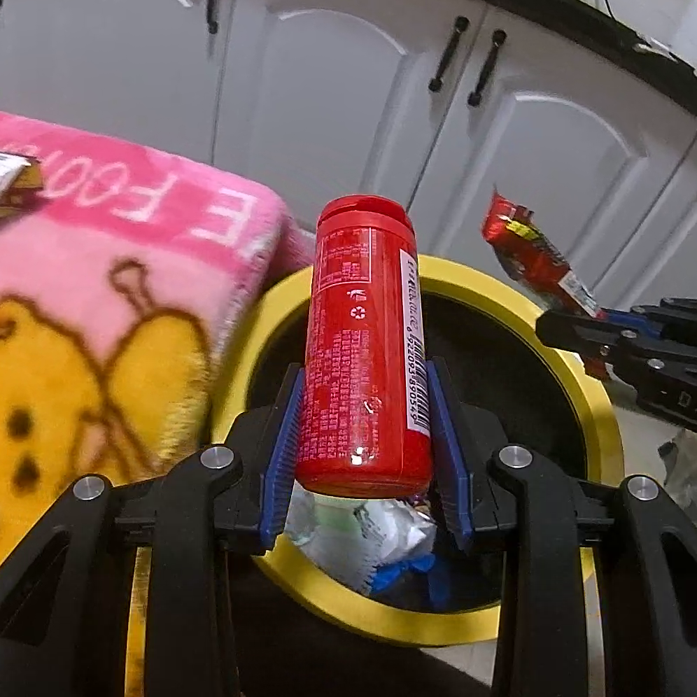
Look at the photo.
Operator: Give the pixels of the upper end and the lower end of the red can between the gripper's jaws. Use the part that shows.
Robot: <367, 195> and <360, 497>
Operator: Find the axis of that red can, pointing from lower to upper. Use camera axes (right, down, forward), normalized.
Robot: [0.04, -0.88, 0.48]
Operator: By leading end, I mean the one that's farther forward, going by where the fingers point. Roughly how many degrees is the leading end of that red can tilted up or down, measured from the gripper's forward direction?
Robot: Up by 36 deg.
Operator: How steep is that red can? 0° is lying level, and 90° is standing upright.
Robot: 9 deg.
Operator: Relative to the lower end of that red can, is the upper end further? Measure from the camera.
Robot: Yes.
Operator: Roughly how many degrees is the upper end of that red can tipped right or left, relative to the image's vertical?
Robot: Right by 1 deg.
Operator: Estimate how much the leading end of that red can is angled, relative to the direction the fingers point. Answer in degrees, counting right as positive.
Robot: 2
